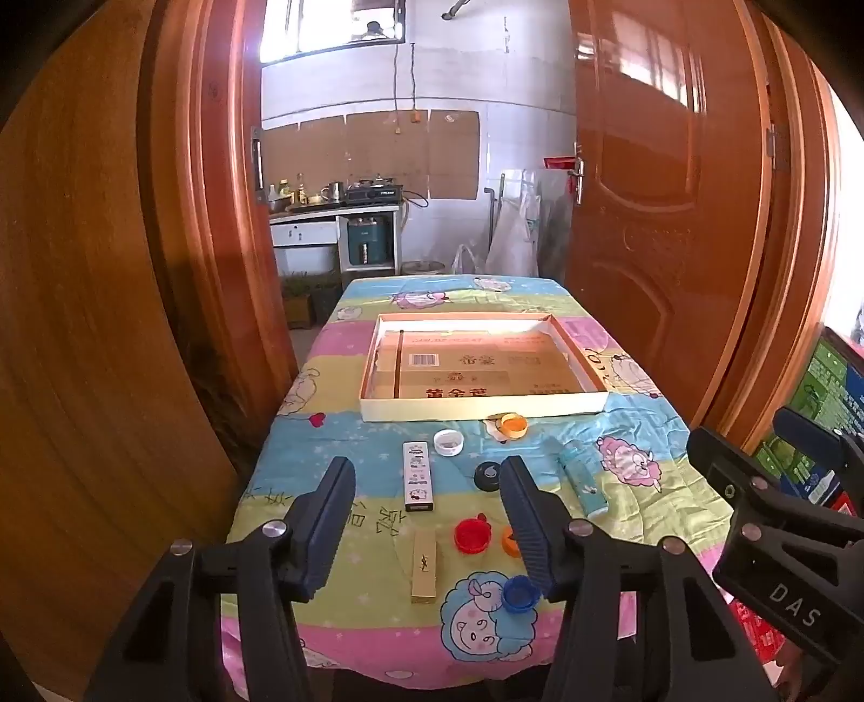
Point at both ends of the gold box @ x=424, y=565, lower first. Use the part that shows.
x=423, y=602 and x=425, y=527
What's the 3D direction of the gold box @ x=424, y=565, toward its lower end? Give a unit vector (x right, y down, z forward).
(-0.01, 0.42, -0.91)
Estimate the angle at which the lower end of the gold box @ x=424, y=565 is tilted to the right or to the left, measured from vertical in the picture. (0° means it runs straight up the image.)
2° left
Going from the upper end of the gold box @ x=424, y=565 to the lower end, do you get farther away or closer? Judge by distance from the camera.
closer
